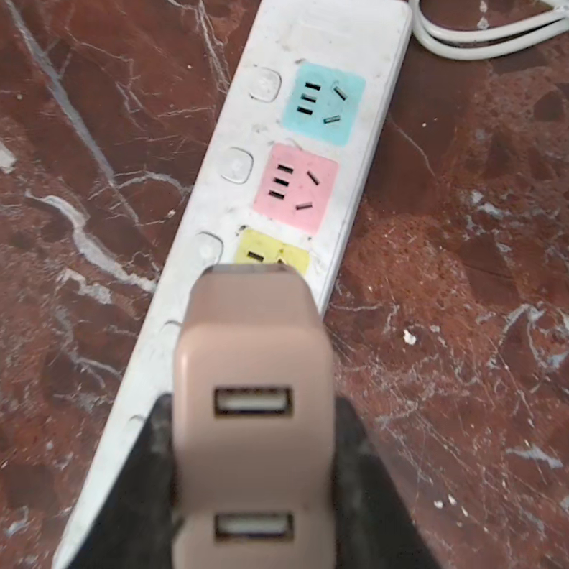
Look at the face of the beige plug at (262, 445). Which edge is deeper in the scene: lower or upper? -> the lower edge
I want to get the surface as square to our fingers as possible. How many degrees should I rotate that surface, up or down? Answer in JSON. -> {"turn": "down", "degrees": 31}
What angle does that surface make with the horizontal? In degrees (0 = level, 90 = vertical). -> 15°
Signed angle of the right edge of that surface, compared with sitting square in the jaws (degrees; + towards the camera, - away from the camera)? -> 3
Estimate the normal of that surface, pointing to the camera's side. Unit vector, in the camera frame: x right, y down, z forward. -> (0.03, 0.19, -0.98)
